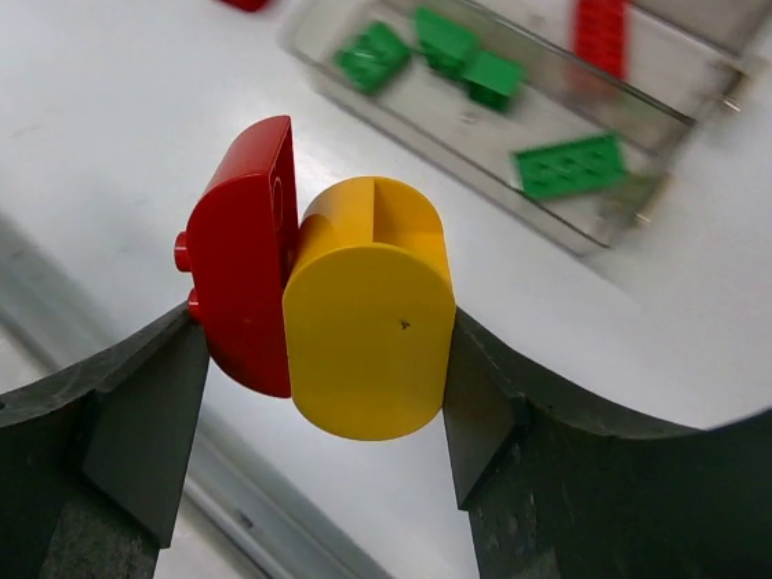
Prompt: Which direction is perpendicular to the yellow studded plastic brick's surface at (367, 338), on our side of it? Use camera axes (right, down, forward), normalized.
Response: x=0.05, y=0.54, z=-0.84

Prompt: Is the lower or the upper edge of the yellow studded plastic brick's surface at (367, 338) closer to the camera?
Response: Upper

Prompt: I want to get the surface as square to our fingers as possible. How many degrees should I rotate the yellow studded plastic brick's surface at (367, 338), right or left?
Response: 0 degrees

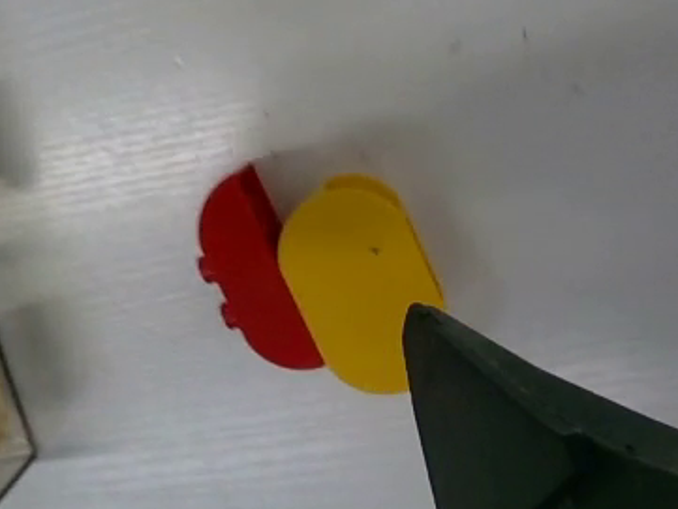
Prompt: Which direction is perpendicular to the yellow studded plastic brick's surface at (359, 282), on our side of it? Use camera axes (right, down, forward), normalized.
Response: x=-0.07, y=0.24, z=-0.97

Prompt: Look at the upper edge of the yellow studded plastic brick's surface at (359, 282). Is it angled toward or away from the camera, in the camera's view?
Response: Toward

